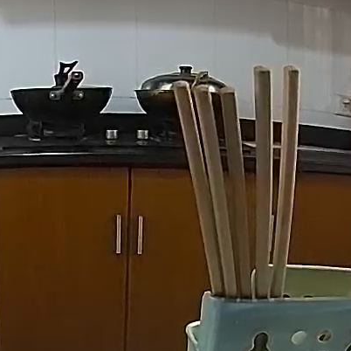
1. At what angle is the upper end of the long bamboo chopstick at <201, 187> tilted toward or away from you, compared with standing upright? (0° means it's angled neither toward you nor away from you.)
toward by 25°
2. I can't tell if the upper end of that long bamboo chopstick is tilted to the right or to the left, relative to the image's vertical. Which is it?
left
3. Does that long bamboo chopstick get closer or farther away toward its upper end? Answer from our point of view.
closer
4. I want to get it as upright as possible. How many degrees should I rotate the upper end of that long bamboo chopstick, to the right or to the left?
turn it right by 12°
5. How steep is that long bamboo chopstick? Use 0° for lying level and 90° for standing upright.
63°
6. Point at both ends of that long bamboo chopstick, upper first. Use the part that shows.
<180, 81> and <218, 294>
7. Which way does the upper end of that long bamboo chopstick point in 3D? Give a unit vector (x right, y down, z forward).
[-0.17, -0.85, -0.49]
